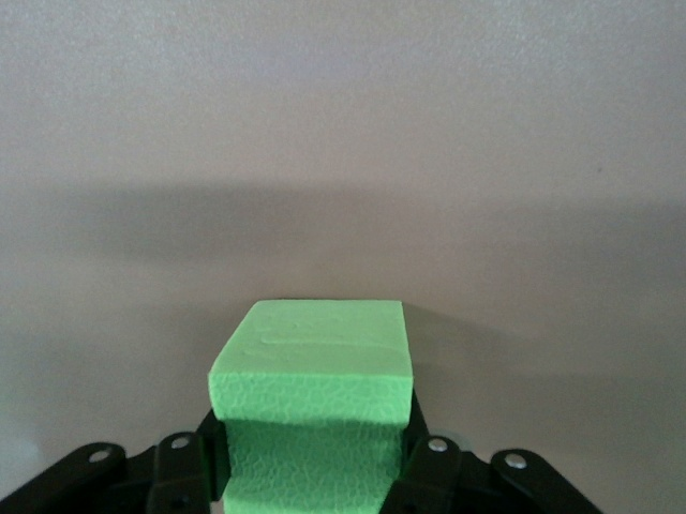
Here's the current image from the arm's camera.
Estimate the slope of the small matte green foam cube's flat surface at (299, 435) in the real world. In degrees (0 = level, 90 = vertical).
4 deg
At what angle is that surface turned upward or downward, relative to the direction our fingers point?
down by 14 deg
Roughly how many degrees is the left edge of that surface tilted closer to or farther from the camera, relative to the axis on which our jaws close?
farther by 3 deg
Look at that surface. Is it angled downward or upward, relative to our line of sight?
down
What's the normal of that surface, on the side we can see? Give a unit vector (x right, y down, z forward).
(-0.05, 0.32, -0.95)
